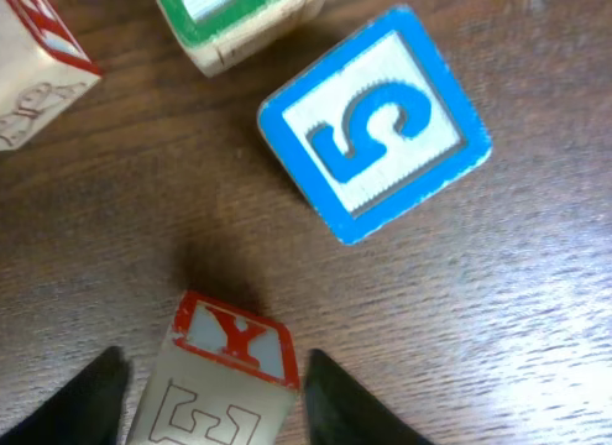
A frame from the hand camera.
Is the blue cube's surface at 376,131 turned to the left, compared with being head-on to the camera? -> no
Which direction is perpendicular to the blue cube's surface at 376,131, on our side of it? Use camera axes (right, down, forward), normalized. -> x=0.11, y=0.21, z=-0.97
